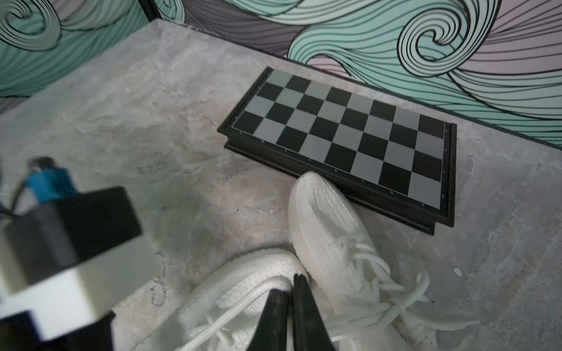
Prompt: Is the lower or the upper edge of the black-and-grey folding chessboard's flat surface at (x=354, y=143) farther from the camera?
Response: the upper edge

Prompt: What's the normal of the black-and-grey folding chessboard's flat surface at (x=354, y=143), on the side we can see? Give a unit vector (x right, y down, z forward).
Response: [-0.02, -0.49, -0.87]

